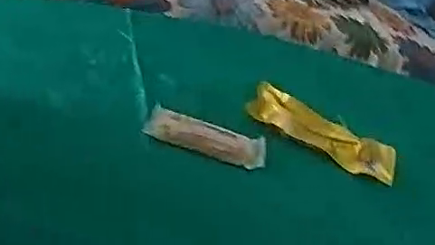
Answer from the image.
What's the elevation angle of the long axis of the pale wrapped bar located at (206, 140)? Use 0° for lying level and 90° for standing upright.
0°.
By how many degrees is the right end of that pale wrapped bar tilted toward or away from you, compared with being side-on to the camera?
Away by 6°.
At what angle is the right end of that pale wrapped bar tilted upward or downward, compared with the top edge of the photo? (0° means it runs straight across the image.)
Down by 18°.
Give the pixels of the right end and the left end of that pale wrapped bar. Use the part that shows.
(266, 160) and (145, 120)
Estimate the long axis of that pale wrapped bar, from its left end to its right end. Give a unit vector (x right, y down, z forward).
[0.95, 0.30, 0.11]
